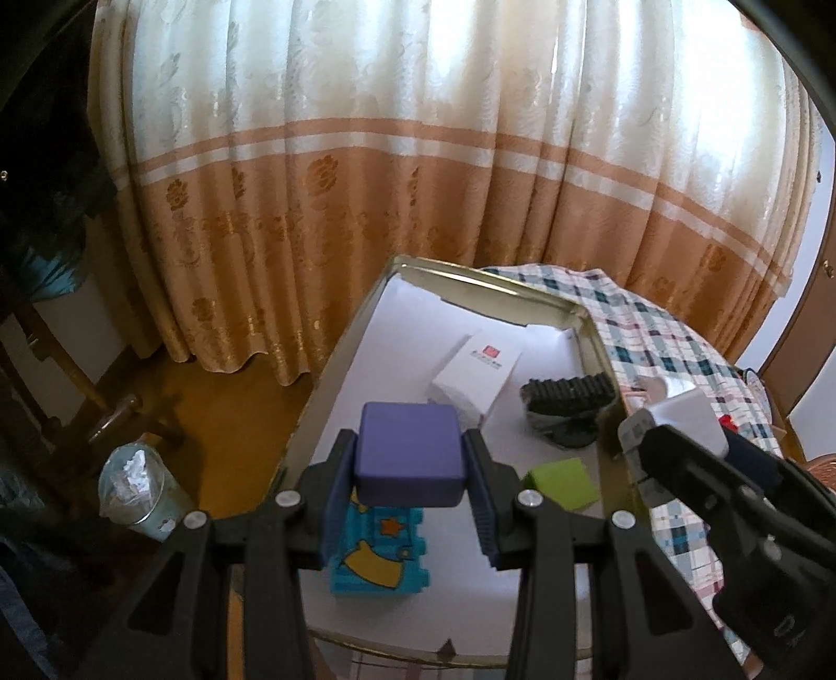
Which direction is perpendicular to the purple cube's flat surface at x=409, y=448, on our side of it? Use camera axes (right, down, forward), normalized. [0.03, -0.83, -0.55]
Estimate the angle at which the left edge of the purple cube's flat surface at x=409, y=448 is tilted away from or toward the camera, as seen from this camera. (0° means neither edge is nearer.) Toward by 1°
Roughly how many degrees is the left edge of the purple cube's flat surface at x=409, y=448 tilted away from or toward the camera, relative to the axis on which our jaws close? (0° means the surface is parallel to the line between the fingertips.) 0°
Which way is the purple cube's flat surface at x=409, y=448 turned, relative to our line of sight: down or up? Up
